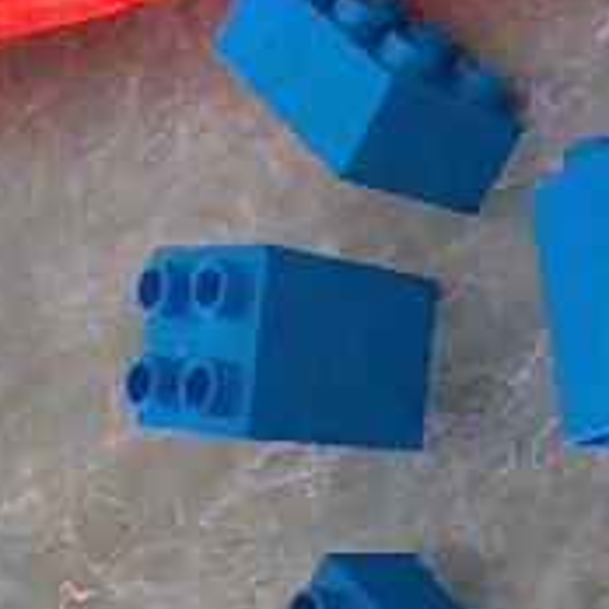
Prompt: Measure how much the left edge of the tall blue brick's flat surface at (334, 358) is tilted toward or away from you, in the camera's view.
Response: toward by 40°

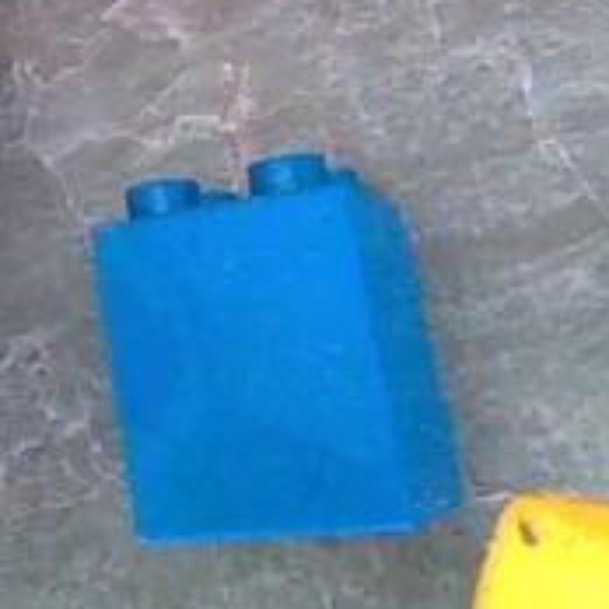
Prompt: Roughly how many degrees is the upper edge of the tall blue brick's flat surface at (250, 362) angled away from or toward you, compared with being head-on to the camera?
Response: 0°

